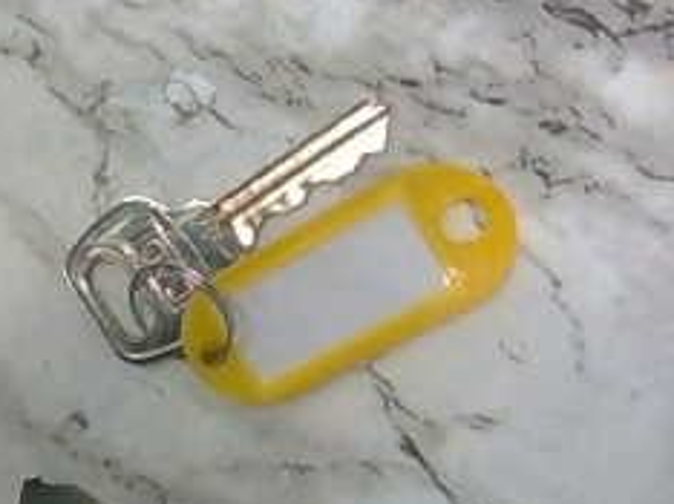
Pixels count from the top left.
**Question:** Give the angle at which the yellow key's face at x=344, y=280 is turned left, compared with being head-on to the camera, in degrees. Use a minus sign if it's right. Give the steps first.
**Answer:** Normal (right, down, forward): (0.01, 0.00, -1.00)
Result: -1

